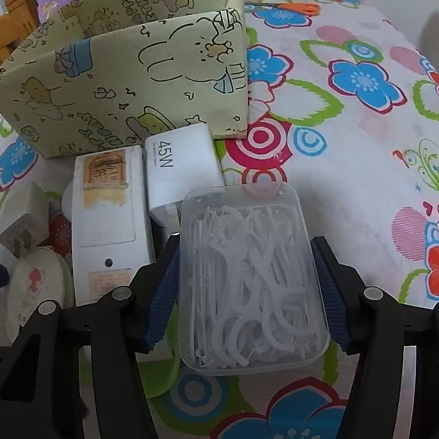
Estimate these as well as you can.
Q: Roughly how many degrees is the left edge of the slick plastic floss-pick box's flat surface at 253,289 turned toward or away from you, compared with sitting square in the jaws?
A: away from me by 1 degree
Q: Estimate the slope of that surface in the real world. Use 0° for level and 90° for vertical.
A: 6 degrees
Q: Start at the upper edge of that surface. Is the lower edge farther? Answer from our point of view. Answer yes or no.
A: no
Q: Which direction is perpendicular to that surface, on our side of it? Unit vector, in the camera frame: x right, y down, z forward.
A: (-0.10, -0.49, -0.86)
